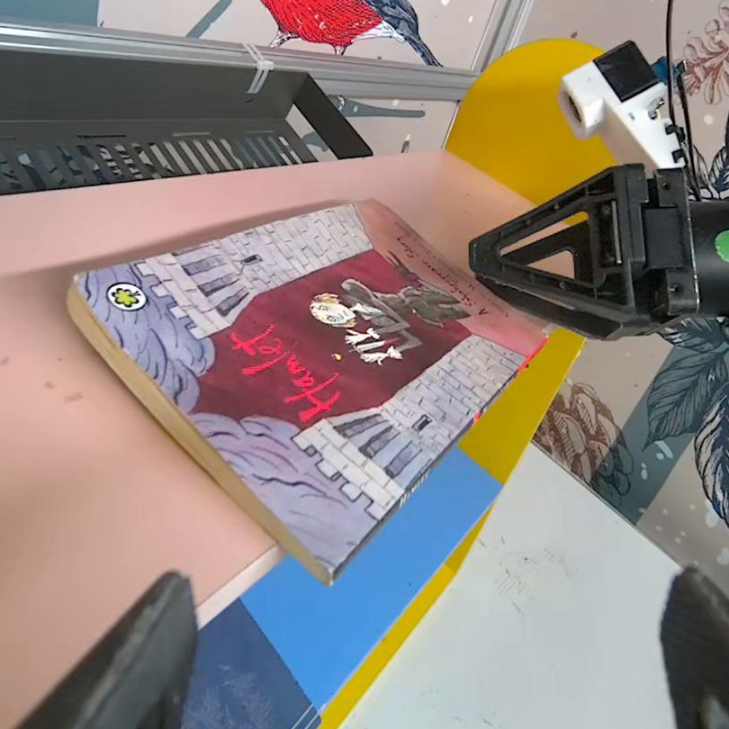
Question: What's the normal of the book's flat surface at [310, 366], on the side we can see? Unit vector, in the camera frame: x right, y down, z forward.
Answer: (0.38, -0.71, -0.60)

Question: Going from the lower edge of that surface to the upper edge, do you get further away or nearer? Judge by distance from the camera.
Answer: Further away

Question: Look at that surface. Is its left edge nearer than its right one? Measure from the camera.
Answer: Yes

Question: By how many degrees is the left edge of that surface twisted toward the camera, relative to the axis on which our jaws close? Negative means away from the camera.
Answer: 25

